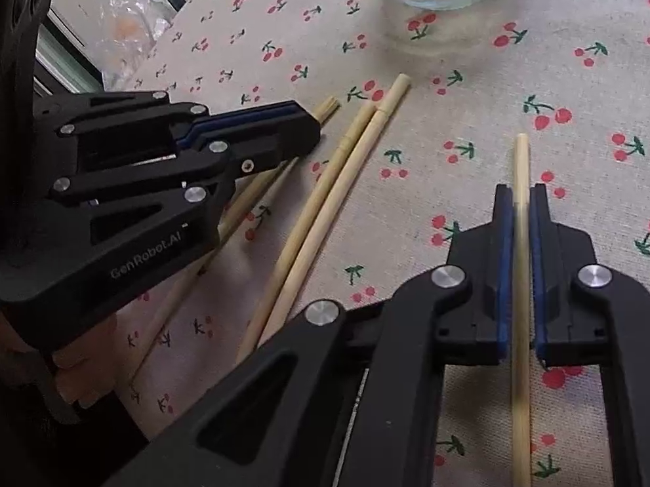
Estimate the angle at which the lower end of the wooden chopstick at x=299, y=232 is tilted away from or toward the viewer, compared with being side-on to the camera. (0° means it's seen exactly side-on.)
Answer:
3 degrees away
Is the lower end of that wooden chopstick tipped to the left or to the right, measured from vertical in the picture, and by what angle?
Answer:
27 degrees left
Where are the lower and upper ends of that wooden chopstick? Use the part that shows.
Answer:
x=240, y=365 and x=372, y=102
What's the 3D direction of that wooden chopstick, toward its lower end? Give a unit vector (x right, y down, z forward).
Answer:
[-0.47, 0.88, 0.04]
